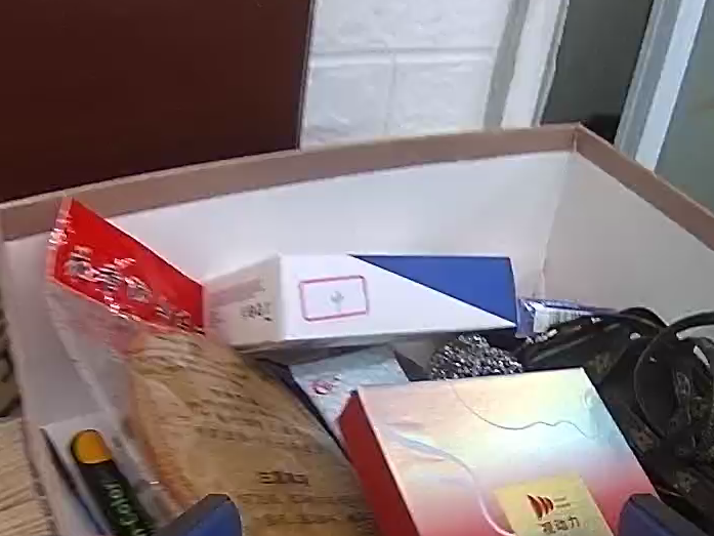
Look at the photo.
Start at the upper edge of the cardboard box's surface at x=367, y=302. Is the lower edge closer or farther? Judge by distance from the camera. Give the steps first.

Normal (right, down, forward): [0.50, -0.20, -0.84]
Result: Closer

